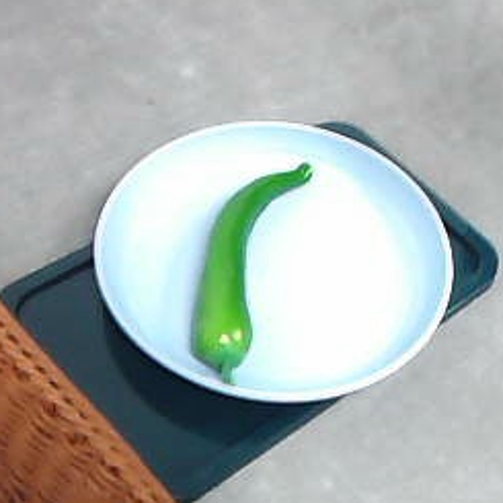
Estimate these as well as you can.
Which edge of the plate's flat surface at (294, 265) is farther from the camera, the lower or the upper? upper
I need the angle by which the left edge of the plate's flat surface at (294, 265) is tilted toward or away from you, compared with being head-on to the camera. 5 degrees toward
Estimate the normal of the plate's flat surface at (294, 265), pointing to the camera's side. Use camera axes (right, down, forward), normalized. x=0.04, y=-0.63, z=-0.78
